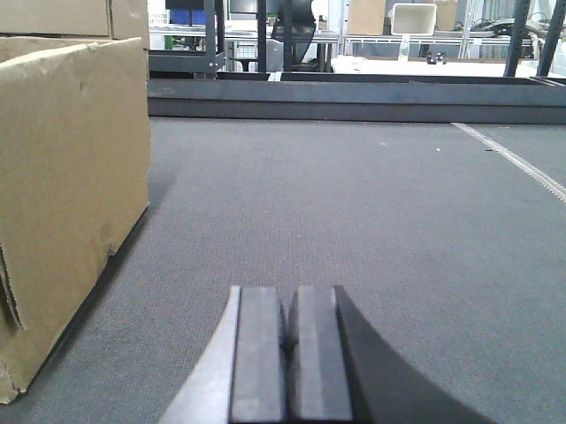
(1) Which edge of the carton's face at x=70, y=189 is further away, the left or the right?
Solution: right
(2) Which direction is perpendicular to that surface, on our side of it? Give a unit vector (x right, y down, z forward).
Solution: x=1.00, y=0.07, z=0.04
